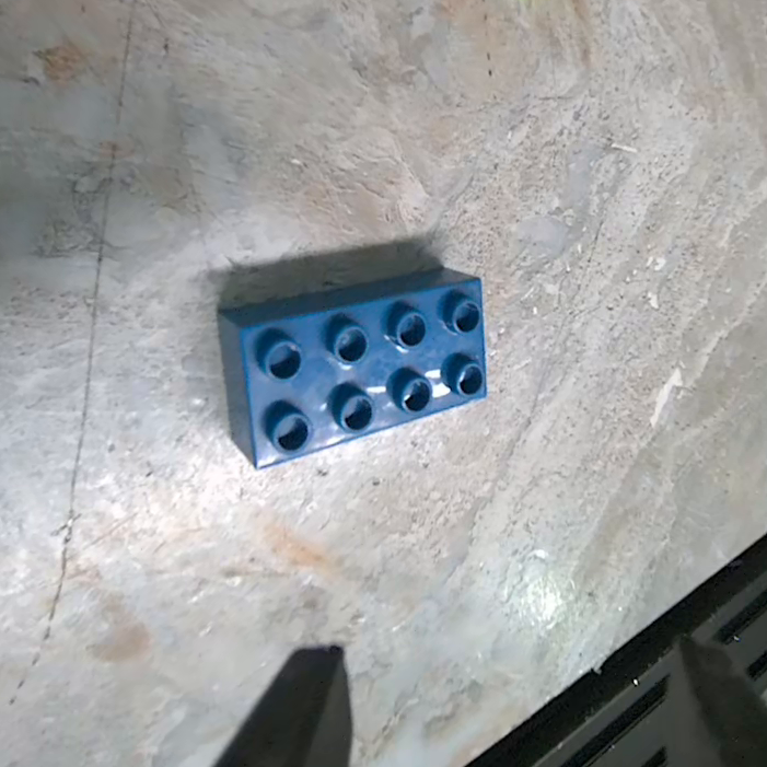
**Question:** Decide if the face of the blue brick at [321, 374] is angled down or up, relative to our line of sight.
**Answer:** Down.

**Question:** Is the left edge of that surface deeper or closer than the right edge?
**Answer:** Closer.

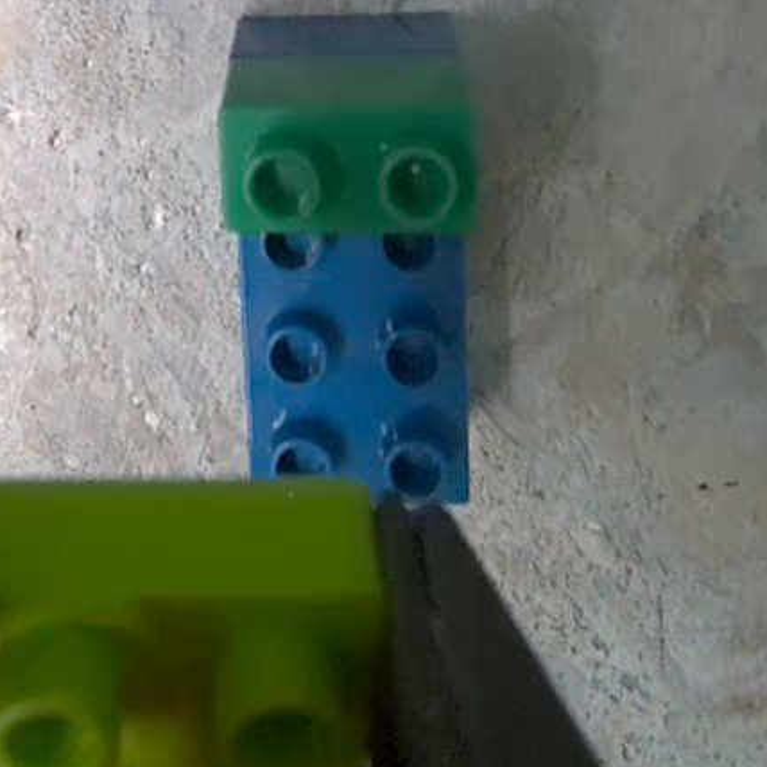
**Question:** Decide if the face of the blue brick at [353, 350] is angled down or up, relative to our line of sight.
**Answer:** Down.

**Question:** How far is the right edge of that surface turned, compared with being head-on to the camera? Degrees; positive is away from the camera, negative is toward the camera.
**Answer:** 1

